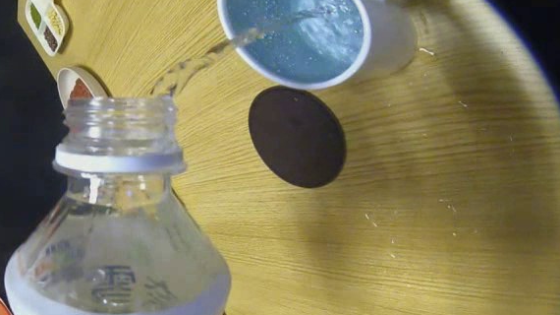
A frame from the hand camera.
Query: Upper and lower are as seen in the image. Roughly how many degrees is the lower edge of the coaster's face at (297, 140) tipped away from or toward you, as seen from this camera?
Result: 19° away
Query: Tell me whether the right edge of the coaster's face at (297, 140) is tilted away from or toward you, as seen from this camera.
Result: toward
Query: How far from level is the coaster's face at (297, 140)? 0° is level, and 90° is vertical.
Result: 0°
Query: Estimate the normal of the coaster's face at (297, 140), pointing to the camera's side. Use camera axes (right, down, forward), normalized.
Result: x=-0.53, y=0.34, z=-0.78
